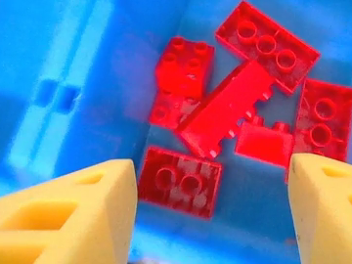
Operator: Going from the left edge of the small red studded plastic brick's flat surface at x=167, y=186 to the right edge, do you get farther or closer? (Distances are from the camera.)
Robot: Closer.
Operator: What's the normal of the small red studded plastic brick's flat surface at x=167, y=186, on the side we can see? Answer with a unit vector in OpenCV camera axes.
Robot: [-0.23, 0.07, -0.97]
